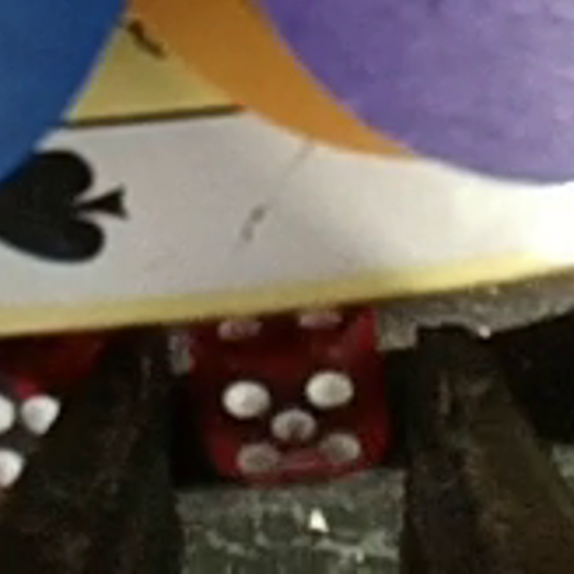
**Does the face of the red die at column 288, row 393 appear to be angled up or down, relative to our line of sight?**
down

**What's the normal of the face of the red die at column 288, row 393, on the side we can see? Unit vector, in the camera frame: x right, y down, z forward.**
[0.04, 0.49, -0.87]

